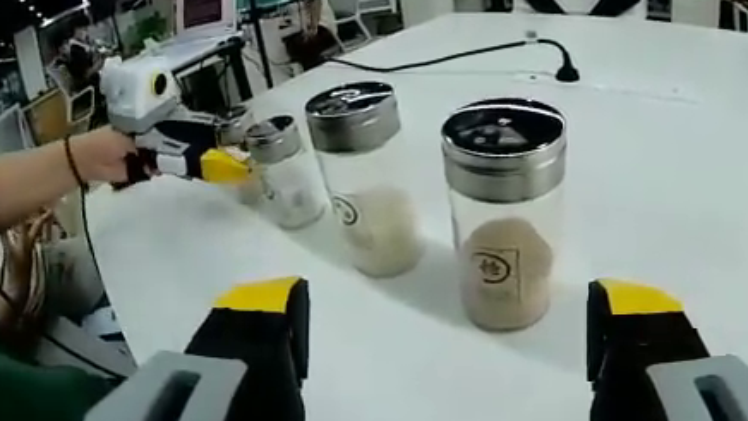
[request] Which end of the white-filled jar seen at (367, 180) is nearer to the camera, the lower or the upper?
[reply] The upper end.
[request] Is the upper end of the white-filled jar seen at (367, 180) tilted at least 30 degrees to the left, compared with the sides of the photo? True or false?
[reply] False.
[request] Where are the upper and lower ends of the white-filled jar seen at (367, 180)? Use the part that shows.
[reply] (344, 84) and (395, 274)
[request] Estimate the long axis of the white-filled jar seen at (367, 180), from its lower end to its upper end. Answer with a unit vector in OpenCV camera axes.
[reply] (-0.22, -0.79, -0.57)
